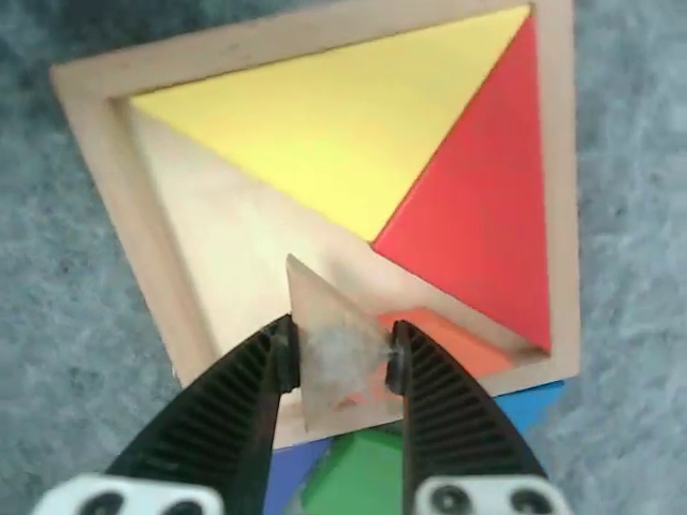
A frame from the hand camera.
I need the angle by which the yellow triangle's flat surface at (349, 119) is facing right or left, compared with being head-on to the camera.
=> Right by 8°
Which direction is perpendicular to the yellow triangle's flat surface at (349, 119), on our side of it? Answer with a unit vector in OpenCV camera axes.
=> [0.13, 0.35, -0.93]
